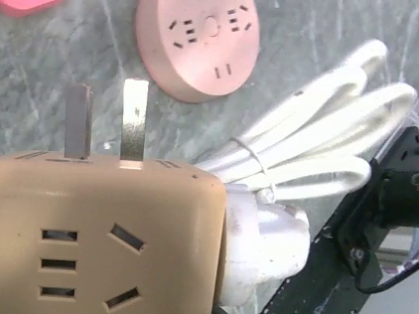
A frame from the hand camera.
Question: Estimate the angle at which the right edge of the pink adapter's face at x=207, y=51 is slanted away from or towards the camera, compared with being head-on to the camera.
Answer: 43° away

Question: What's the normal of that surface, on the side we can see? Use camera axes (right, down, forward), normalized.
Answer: [0.68, -0.05, -0.73]

